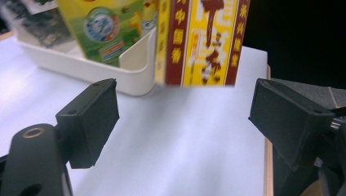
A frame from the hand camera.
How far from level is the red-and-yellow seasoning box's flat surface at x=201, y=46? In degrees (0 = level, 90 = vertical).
65°
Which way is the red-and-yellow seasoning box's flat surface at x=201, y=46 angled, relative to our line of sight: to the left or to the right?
Right
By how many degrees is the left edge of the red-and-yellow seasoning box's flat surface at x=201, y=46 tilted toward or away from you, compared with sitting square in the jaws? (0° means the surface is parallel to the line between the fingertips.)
Toward by 16°
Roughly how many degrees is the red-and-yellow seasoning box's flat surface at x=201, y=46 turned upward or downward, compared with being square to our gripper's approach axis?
Down by 1°
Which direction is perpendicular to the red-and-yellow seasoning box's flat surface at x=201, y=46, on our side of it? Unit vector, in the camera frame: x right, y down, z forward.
[0.27, 0.31, -0.91]
